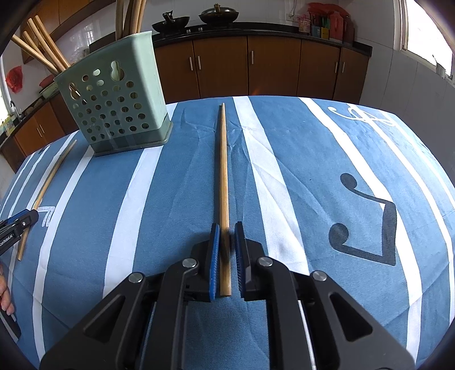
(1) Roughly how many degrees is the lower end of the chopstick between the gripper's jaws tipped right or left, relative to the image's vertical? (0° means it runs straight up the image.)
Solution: 1 degree right
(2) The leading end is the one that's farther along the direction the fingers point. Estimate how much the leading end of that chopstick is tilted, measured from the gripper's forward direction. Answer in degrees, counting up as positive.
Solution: 36
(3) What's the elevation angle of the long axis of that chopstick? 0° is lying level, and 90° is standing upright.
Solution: 1 degree
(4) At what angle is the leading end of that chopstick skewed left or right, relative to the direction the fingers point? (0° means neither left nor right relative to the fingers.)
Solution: 2 degrees left
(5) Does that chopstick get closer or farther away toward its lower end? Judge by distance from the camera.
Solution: closer
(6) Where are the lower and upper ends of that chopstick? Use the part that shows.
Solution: (225,296) and (223,103)
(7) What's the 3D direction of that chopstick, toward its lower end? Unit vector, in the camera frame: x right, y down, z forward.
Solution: [0.02, 0.78, -0.63]
